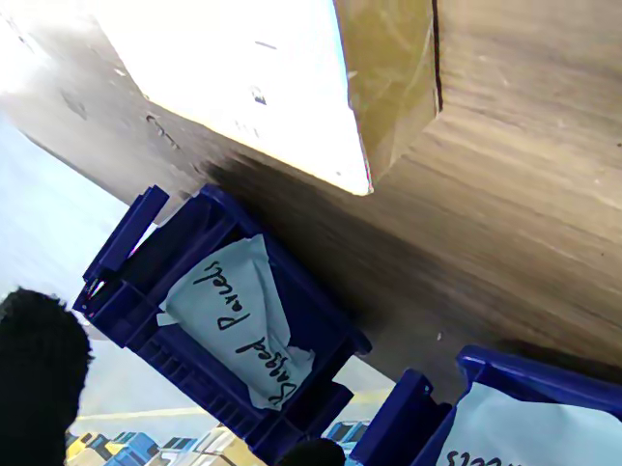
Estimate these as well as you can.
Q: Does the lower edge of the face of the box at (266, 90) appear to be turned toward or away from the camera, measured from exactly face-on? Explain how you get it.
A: Normal (right, down, forward): [-0.62, 0.68, -0.38]
Result: Away.
